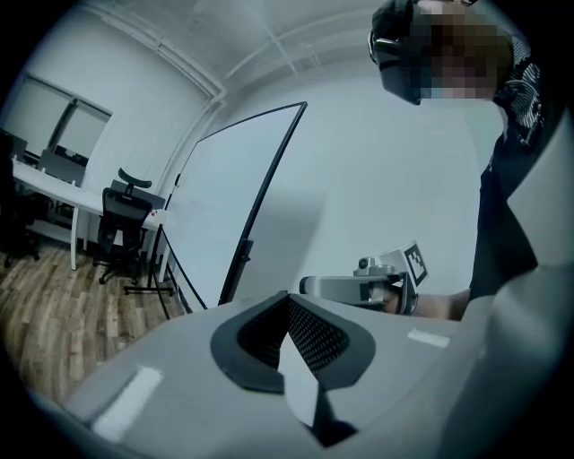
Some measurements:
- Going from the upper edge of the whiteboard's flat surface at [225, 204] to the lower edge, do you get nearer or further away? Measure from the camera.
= nearer
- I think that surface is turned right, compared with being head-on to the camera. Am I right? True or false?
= false
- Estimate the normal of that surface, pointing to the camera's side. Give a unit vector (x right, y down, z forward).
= [-0.48, -0.22, -0.85]
